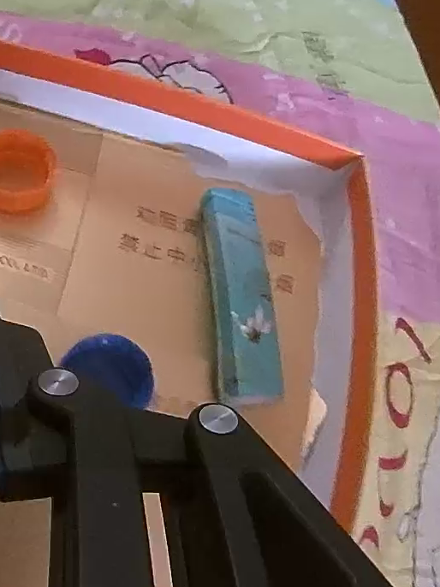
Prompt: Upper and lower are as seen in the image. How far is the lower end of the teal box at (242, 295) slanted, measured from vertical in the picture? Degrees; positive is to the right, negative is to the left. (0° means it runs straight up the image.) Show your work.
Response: Ends: lower (250, 405); upper (223, 184)
Result: 7

